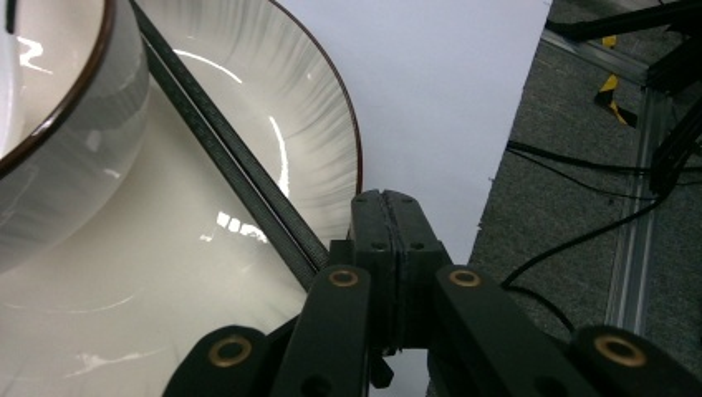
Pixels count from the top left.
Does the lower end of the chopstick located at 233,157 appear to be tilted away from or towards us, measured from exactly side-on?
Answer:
Towards
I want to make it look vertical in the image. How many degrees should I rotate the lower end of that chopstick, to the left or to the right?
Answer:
Turn it left by 36°
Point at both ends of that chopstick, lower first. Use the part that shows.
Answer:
321,278 and 122,5
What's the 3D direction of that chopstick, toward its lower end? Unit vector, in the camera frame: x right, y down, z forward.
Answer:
x=0.61, y=0.77, z=-0.17
